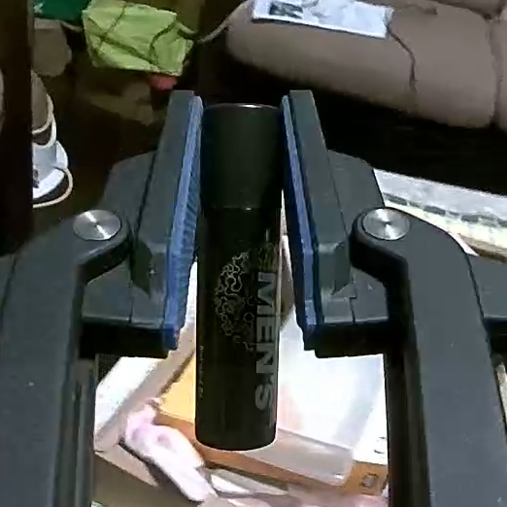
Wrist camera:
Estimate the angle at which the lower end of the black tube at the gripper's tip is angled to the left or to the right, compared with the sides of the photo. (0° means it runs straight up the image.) 1 degree to the left
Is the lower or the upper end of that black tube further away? the lower end
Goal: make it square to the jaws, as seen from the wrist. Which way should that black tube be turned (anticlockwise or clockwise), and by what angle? 0 degrees
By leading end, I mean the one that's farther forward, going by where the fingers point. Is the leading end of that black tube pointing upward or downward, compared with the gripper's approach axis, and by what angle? 59 degrees upward
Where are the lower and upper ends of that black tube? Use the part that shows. column 239, row 452 and column 242, row 103
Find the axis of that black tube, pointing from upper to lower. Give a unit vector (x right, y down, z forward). (-0.01, 0.98, 0.21)
